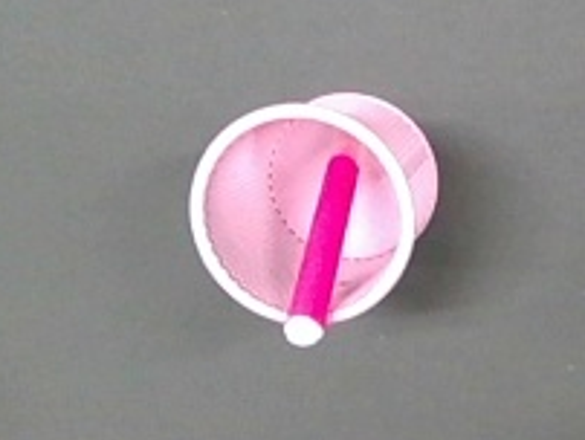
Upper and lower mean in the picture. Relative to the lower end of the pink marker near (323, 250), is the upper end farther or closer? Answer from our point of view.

Farther

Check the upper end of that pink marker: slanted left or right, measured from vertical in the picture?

Right

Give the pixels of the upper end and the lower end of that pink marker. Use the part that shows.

(347, 155) and (299, 346)

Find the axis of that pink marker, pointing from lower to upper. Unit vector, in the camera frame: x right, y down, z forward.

[0.20, -0.71, 0.67]

